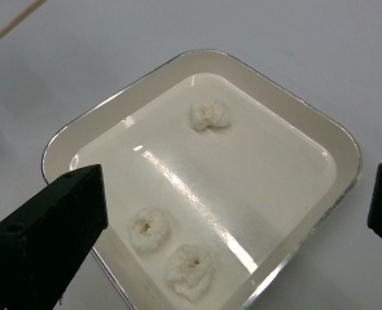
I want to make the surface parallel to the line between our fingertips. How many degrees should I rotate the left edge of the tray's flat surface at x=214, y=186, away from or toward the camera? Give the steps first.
Normal (right, down, forward): (-0.11, -0.54, -0.83)
Line between the fingertips: (1.00, 0.01, -0.06)
Result: turn it 4 degrees toward the camera
